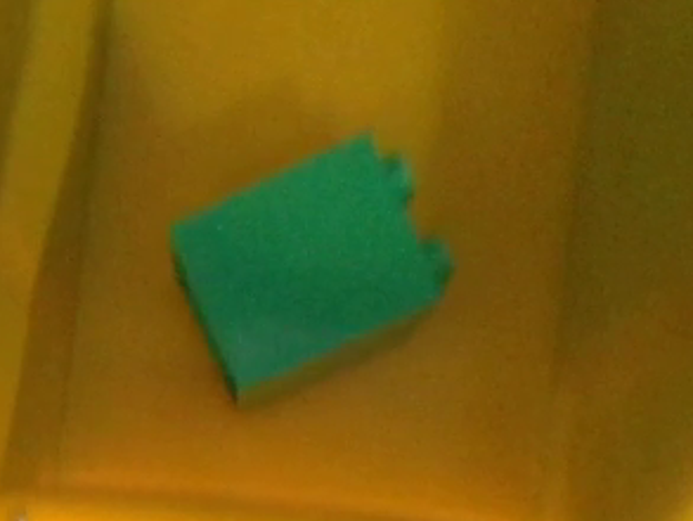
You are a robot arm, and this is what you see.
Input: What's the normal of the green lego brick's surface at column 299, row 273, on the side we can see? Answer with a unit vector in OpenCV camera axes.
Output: (0.11, -0.24, -0.96)
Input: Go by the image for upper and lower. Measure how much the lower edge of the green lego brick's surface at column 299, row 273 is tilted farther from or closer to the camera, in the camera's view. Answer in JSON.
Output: {"direction": "closer", "degrees": 13}
